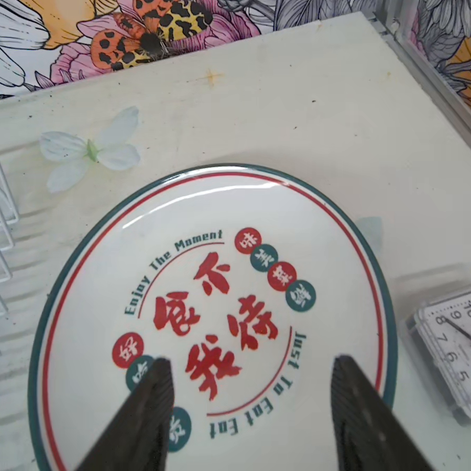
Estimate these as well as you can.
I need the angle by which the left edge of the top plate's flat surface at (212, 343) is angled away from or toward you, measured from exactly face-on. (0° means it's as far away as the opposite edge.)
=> 12 deg away from me
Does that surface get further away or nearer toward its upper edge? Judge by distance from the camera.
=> further away
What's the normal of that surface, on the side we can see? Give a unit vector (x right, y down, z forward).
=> (-0.15, -0.46, -0.87)
